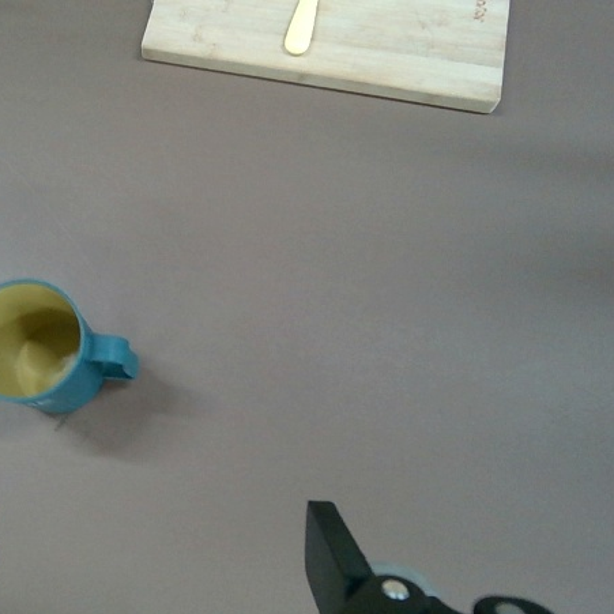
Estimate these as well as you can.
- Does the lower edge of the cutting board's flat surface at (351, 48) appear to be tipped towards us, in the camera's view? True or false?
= true
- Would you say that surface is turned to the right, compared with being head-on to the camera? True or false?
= true
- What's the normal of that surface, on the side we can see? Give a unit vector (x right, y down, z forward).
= [0.17, -0.29, -0.94]
